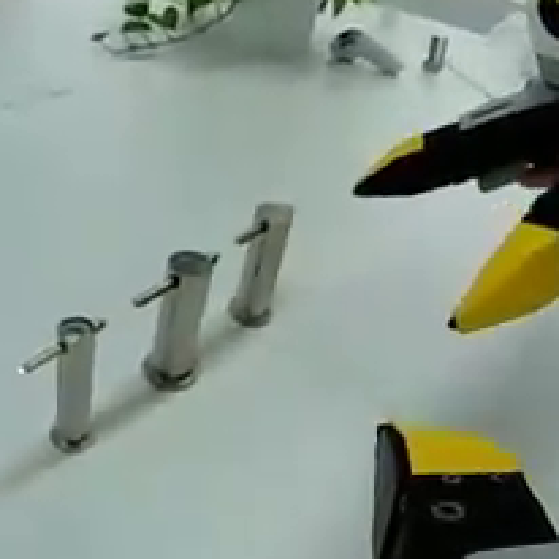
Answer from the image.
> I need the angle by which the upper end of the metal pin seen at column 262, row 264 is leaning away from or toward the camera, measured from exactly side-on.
toward by 31 deg
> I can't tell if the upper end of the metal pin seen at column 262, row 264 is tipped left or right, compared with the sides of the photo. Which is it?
right
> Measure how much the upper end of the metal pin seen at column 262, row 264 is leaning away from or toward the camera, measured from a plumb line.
away by 2 deg
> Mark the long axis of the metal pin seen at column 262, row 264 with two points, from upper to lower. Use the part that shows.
column 276, row 201 and column 246, row 325
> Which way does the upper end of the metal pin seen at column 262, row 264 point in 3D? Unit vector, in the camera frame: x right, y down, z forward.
[0.22, -0.83, -0.52]
